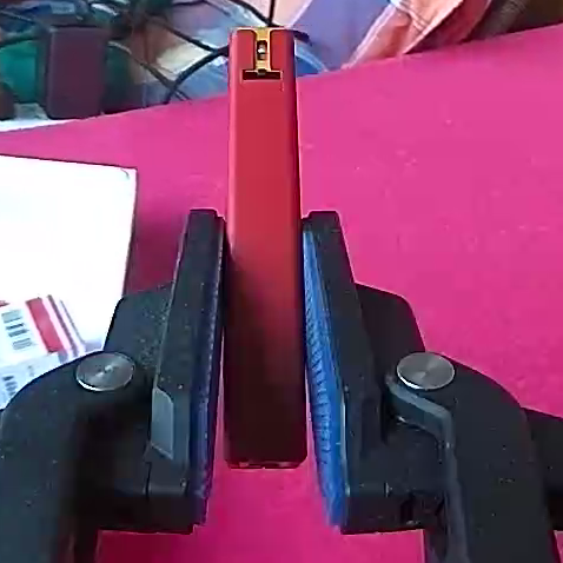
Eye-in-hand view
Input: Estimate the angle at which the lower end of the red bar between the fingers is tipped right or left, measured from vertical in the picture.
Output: 1° left
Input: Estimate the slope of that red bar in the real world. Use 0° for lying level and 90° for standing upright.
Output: 19°
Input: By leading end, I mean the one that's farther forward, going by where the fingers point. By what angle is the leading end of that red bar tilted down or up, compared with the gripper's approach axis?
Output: 32° up
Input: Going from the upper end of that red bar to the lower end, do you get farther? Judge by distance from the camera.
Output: No
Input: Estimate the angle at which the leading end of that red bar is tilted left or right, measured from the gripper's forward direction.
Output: 1° right
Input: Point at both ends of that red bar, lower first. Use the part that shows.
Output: column 261, row 469 and column 266, row 26
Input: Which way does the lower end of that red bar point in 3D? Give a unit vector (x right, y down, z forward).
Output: [0.00, 0.90, -0.43]
